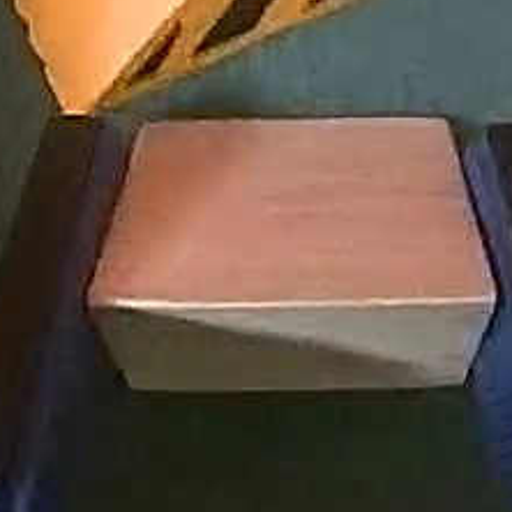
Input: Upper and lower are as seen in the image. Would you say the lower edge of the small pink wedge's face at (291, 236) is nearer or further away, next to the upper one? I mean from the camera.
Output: nearer
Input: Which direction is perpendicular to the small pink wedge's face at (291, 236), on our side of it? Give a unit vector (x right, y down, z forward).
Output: x=-0.01, y=-0.74, z=-0.67
